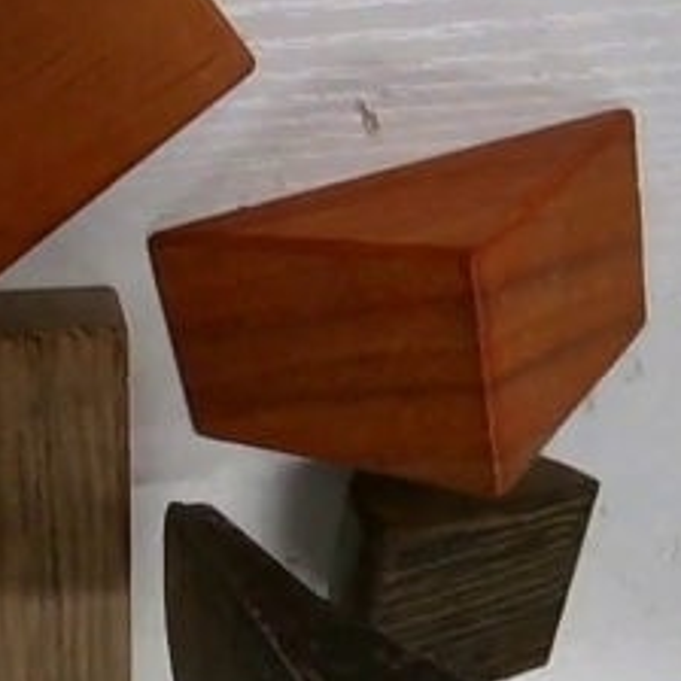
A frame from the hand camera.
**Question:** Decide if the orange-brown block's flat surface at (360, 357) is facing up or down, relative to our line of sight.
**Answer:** down

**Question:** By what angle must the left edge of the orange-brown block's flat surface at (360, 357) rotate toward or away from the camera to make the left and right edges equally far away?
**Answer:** turn it toward the camera by 33°

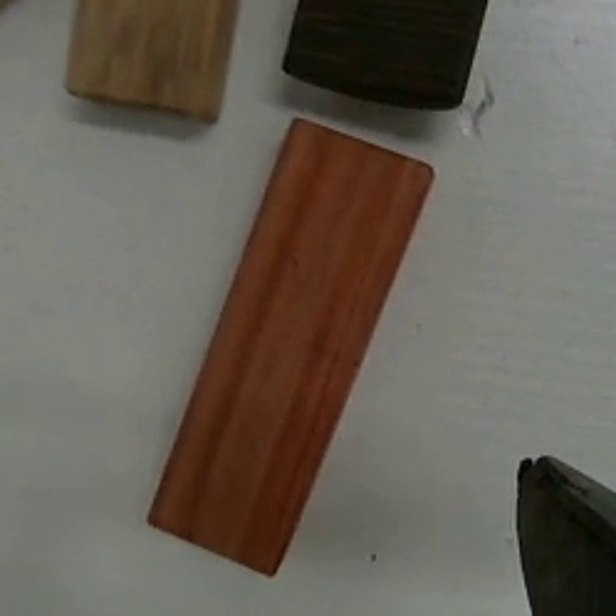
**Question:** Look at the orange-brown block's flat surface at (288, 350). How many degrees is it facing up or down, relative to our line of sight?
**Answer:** down by 7°

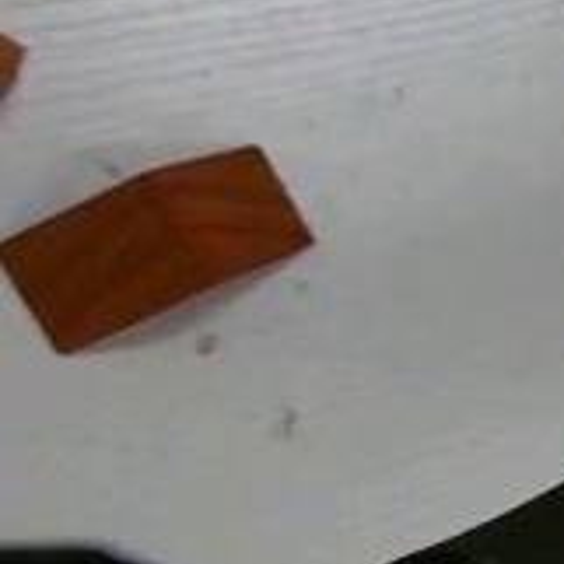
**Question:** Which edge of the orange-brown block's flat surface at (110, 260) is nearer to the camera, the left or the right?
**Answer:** right

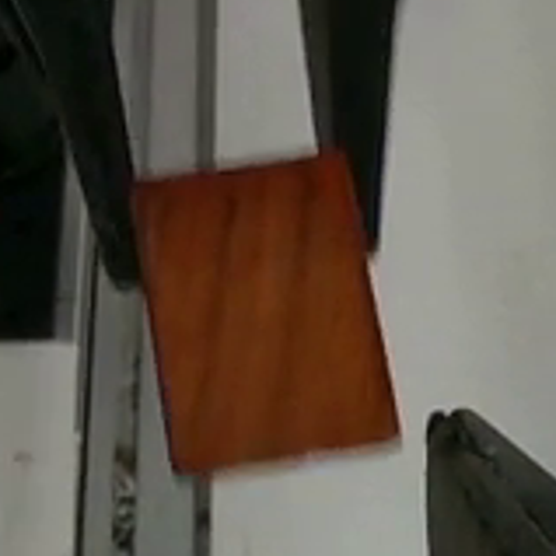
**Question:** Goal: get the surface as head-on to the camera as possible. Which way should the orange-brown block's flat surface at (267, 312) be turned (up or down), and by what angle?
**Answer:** turn it down by 20°

